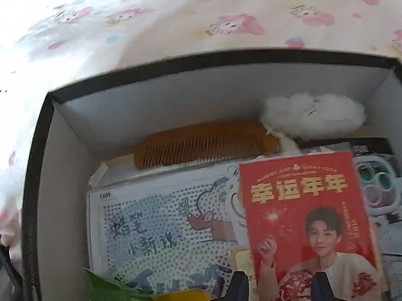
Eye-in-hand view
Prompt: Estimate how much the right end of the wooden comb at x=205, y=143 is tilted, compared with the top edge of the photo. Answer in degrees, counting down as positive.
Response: -7

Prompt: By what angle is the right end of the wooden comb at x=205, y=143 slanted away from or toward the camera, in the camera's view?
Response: toward the camera by 3 degrees

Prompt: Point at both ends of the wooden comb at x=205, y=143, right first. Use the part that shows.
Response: x=278, y=136 and x=133, y=155

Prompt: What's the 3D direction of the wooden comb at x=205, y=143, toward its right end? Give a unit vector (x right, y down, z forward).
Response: x=0.99, y=-0.12, z=-0.07

